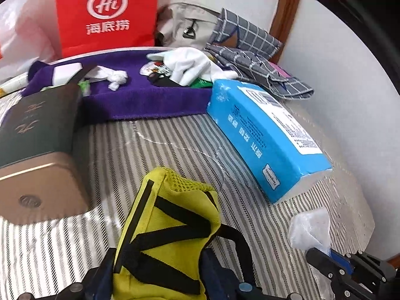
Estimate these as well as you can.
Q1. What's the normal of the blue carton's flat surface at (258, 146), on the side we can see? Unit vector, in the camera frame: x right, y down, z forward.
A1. x=-0.88, y=0.17, z=-0.45

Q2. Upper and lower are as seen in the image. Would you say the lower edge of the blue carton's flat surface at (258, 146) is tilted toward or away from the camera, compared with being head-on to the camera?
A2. Away from the camera

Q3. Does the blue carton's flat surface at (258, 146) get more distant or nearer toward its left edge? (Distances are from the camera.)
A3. More distant

